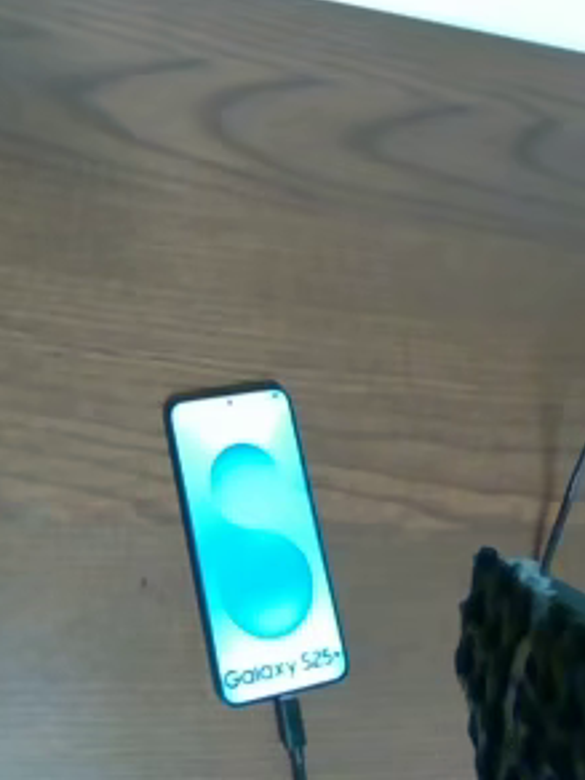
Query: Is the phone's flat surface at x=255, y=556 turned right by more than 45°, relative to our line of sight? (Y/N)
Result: N
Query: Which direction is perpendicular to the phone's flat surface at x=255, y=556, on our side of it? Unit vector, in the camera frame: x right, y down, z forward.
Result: (0.48, -0.18, -0.86)
